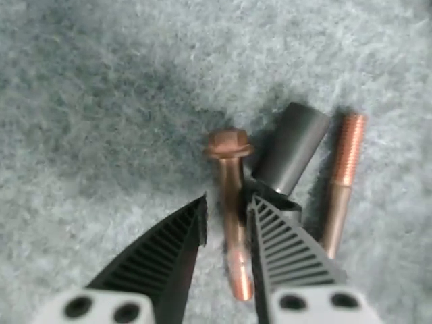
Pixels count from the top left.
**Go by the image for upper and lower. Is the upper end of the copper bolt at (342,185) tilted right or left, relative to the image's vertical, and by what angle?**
11° right

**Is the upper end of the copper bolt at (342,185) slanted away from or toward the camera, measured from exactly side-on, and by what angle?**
2° toward the camera

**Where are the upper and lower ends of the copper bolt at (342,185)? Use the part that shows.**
(355,114) and (328,257)

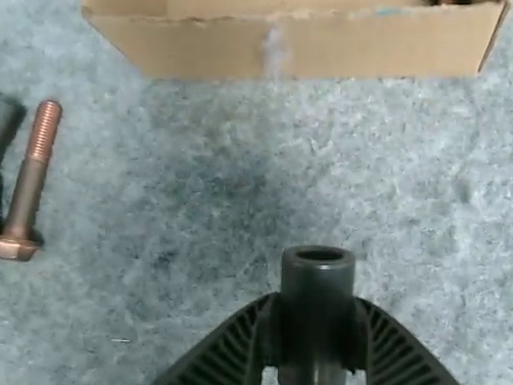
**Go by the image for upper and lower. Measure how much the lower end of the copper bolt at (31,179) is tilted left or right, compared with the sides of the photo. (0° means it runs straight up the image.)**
15° left

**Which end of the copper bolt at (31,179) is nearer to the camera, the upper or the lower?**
The lower end

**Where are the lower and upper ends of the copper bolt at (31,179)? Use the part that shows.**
(10,259) and (52,100)

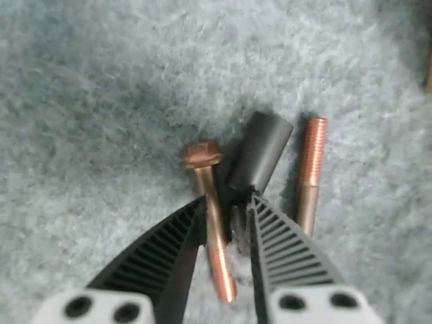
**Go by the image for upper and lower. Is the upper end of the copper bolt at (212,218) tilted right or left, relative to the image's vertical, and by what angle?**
9° left

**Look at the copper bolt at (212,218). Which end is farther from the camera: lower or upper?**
The lower end

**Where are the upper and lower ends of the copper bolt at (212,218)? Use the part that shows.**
(200,142) and (225,302)

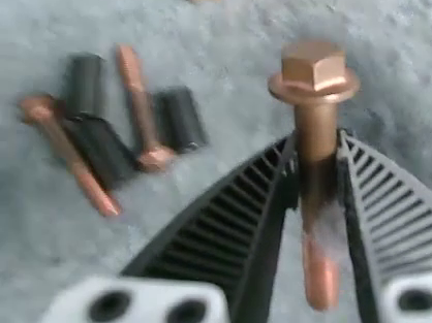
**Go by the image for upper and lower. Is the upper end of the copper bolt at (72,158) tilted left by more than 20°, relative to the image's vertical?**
Yep

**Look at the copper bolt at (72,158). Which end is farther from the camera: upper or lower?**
The upper end

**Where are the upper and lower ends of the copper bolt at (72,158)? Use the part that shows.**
(29,96) and (112,217)

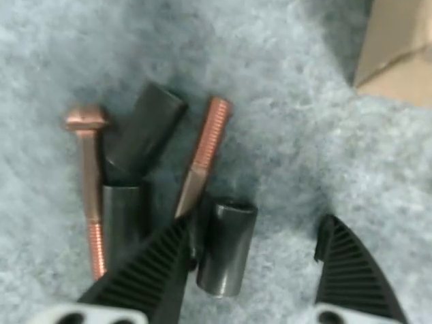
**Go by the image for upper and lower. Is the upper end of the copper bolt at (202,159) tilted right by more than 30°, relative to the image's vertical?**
Nope

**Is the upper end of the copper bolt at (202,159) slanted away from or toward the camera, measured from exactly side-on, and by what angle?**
5° toward the camera

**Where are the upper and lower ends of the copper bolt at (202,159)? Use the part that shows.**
(224,99) and (181,219)

